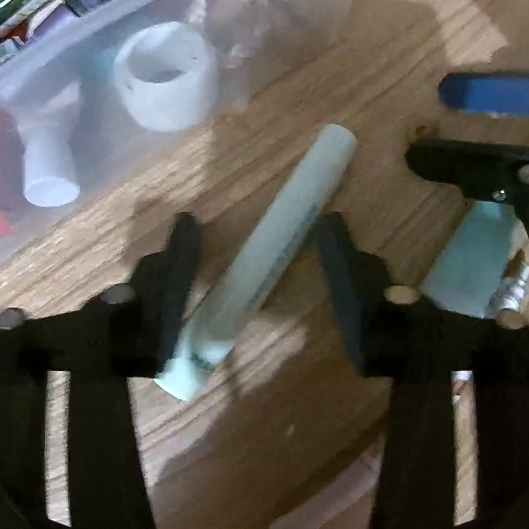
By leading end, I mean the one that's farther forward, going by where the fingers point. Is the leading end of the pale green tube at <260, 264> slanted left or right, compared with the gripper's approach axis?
right
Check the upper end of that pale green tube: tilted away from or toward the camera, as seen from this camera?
away from the camera
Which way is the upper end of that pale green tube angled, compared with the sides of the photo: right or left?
right
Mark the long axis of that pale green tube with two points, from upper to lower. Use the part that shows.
<344, 127> and <169, 394>
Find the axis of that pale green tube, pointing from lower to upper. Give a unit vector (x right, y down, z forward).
x=0.52, y=-0.83, z=0.21
